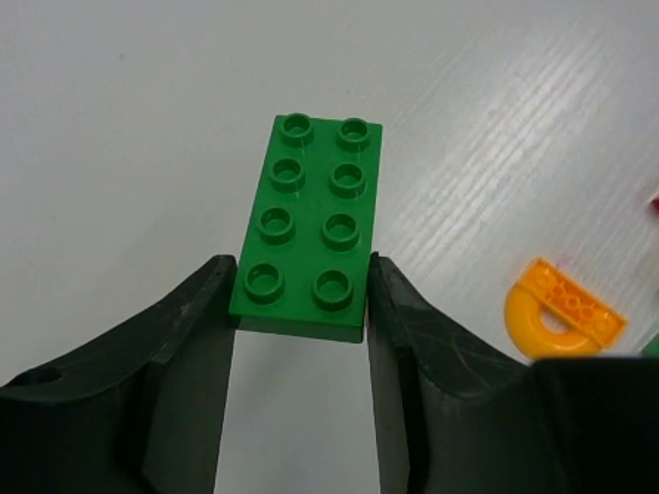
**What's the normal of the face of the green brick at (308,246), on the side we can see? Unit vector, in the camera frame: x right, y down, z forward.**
[0.02, -0.51, -0.86]

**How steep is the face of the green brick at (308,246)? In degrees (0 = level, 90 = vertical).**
25°.

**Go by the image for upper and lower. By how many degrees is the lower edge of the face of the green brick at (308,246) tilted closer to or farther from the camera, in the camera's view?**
31° closer to the camera.

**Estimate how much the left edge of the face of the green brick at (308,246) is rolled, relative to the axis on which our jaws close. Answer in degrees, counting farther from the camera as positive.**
-1

